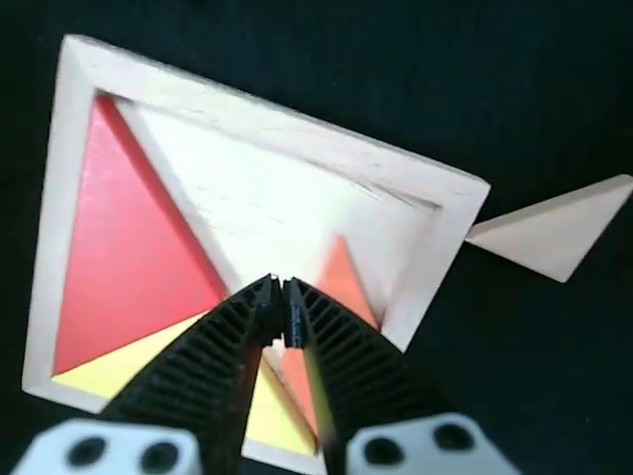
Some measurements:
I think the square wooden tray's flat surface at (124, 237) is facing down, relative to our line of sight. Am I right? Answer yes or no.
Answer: Yes
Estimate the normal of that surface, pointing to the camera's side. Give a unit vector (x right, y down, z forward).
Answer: (-0.05, 0.35, -0.94)
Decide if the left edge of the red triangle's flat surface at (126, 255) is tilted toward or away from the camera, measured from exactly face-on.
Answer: Away
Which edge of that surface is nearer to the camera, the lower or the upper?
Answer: Upper
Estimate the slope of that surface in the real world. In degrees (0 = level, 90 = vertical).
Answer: 2 deg
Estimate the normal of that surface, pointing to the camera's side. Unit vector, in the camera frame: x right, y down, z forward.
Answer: (-0.08, 0.34, -0.94)
